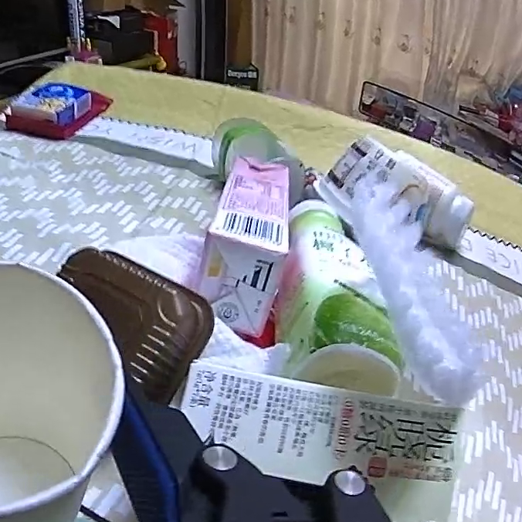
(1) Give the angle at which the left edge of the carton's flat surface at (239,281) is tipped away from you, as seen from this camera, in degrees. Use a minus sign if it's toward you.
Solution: 6
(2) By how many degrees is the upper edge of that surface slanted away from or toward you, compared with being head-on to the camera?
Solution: 28 degrees toward me
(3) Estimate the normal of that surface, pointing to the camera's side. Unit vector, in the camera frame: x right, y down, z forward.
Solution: [-0.05, 0.43, -0.90]
